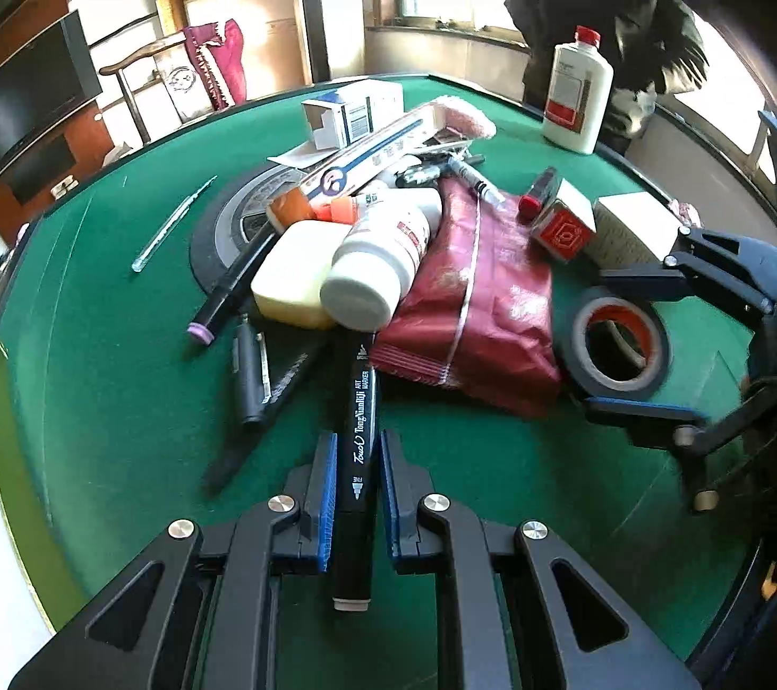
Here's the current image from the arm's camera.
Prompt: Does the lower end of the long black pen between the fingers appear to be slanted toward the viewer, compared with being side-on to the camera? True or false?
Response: true

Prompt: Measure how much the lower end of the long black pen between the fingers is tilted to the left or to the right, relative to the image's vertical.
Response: to the left by 3 degrees

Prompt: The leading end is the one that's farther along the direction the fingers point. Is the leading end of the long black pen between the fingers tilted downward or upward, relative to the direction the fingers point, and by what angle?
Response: upward by 45 degrees

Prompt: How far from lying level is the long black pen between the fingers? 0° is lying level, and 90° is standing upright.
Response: 0 degrees

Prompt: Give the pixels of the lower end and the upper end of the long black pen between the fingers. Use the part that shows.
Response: (349, 611) and (365, 333)

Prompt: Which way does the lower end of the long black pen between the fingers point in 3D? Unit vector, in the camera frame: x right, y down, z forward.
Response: [0.00, 0.84, -0.54]

